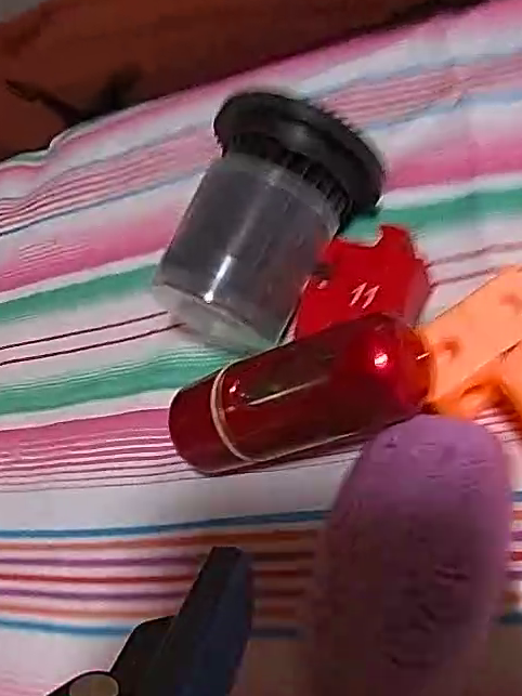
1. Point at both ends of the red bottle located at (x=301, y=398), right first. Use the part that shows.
(x=430, y=356) and (x=172, y=441)
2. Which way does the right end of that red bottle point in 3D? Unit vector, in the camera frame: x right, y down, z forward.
x=0.81, y=-0.31, z=-0.49
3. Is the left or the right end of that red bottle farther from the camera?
Left.
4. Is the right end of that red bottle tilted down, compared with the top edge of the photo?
Nope.
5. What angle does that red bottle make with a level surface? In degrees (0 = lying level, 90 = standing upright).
10 degrees.
